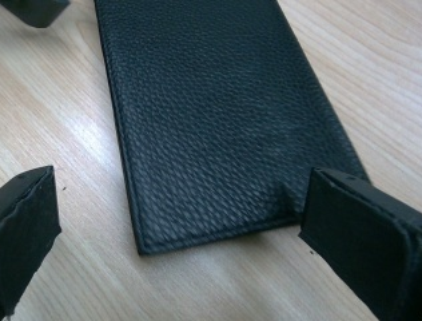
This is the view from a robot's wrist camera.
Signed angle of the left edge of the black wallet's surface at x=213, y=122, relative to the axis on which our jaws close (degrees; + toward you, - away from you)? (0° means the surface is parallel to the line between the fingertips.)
3

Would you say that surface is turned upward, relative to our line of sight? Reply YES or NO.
YES

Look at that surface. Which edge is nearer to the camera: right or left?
The left edge

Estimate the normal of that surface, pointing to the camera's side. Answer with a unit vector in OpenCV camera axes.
(0.23, -0.38, -0.90)

